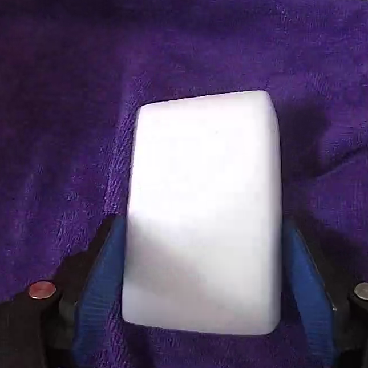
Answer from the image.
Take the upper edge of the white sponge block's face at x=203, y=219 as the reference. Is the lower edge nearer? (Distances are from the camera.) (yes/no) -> yes
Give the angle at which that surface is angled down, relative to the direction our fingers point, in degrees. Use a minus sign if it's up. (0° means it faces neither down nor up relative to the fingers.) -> -40
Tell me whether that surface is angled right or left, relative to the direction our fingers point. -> left
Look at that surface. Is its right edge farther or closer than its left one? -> closer
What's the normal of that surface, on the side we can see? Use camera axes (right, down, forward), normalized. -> [-0.32, -0.27, -0.91]
